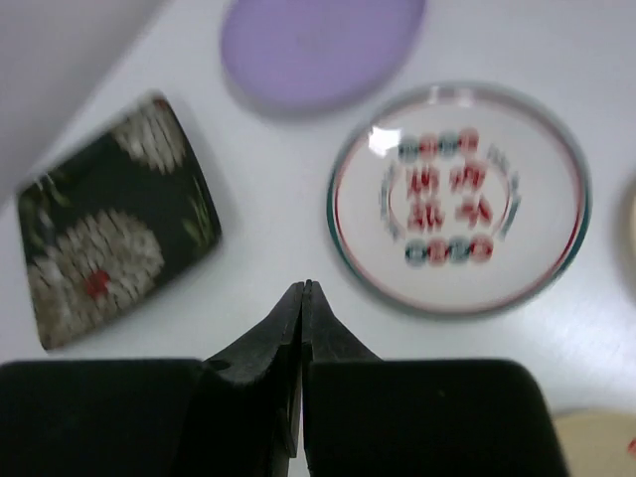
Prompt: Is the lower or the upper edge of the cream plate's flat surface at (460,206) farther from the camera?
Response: Upper.

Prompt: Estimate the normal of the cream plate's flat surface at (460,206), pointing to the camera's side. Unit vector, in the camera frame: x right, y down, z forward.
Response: [-0.27, -0.30, -0.92]

